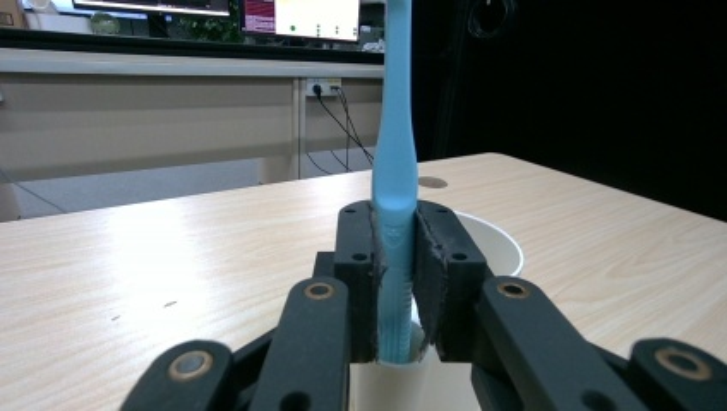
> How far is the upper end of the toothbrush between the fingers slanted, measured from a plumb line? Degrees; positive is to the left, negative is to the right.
7
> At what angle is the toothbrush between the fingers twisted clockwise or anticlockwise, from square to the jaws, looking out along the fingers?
1 degree anticlockwise
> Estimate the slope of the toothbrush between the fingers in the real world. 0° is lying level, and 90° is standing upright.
71 degrees
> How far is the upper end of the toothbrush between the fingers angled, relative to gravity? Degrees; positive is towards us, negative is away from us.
-18
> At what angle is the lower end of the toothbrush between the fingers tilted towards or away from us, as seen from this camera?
3 degrees away
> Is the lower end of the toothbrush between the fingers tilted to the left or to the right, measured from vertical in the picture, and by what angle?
0 degrees
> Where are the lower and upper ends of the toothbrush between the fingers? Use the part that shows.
396,362 and 396,0
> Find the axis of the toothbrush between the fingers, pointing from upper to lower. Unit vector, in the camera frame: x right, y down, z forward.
(0.01, 1.00, 0.10)
